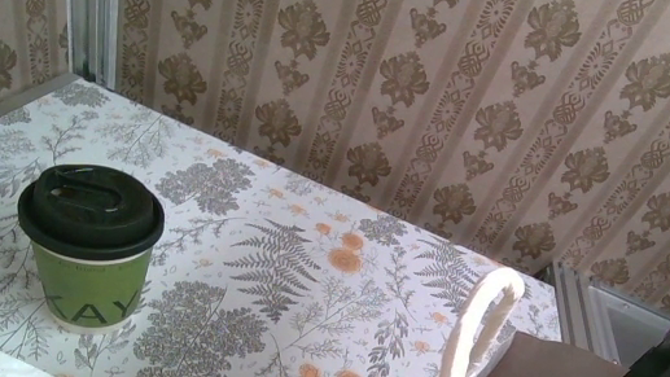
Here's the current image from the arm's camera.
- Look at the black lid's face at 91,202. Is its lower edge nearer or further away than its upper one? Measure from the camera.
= nearer
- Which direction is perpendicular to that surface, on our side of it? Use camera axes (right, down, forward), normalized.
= x=0.34, y=-0.74, z=-0.58
